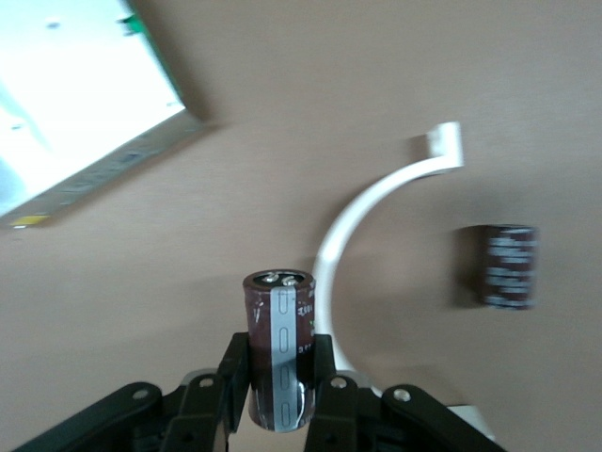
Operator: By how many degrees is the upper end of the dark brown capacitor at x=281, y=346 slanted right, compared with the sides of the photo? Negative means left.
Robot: -2
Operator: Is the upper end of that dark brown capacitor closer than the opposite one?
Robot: yes
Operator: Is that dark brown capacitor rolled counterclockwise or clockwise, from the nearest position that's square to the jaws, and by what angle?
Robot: 0°
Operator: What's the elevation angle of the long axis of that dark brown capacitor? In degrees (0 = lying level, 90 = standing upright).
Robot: 4°
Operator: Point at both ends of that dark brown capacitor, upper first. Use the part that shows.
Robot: x=279, y=269 and x=284, y=432
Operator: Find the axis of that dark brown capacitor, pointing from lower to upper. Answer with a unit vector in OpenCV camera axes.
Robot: x=-0.03, y=-0.99, z=-0.12
